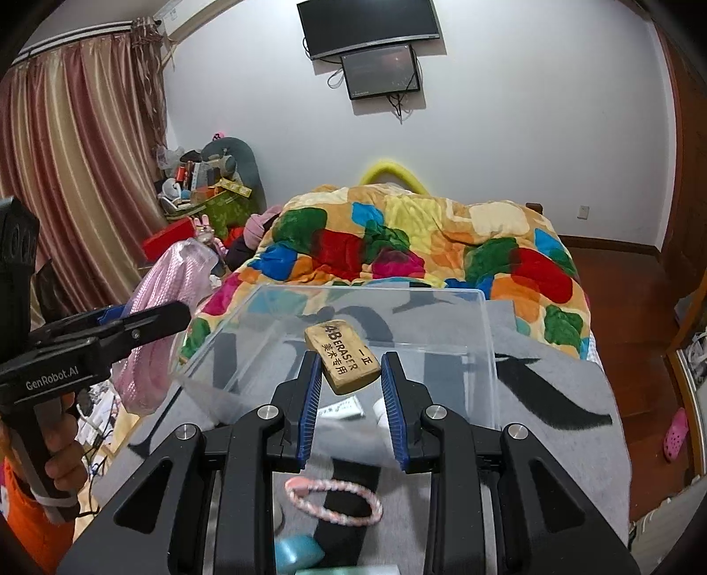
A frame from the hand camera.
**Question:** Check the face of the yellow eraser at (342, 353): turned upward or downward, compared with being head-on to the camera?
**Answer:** upward

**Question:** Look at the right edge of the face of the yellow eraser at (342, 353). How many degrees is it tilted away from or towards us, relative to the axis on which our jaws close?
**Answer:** away from us by 1°

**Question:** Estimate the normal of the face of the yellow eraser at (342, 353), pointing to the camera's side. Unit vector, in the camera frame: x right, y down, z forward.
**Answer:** [0.04, -0.77, -0.63]

